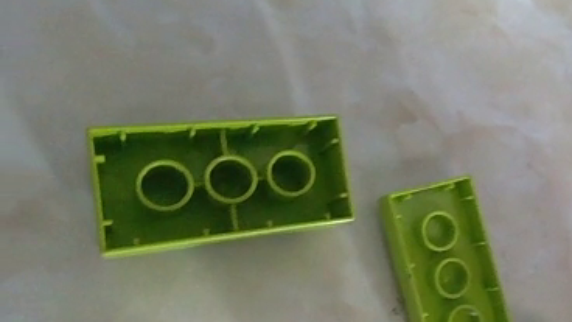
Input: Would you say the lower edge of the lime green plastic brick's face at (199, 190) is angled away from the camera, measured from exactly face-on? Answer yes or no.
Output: No.
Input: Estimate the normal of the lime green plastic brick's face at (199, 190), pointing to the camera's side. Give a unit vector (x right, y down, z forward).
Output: [0.21, -0.23, -0.95]
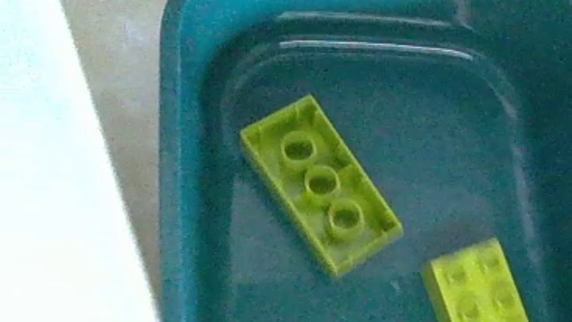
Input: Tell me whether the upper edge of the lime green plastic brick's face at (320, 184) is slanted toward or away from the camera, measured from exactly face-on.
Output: Away.
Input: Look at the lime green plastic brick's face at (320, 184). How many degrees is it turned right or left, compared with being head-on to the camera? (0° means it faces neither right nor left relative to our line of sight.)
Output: Right by 3°.
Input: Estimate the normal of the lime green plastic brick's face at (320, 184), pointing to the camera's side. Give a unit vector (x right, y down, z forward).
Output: [0.00, -0.26, -0.97]
